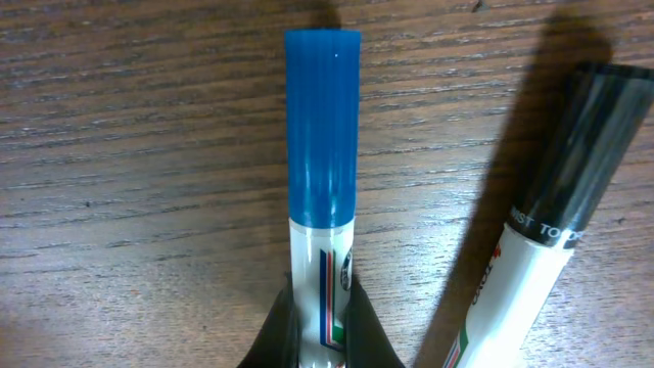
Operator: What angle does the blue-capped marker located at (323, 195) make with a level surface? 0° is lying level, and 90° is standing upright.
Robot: 5°
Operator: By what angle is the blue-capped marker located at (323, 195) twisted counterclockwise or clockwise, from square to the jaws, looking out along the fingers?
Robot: clockwise by 1°
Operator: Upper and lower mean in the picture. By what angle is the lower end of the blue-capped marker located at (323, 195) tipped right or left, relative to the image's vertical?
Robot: left by 1°
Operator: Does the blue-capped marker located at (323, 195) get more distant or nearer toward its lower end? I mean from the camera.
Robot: more distant
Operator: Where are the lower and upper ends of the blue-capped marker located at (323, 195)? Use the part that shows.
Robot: (321, 367) and (325, 30)
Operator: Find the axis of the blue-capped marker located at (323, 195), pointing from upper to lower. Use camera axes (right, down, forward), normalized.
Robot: x=-0.02, y=0.95, z=0.33
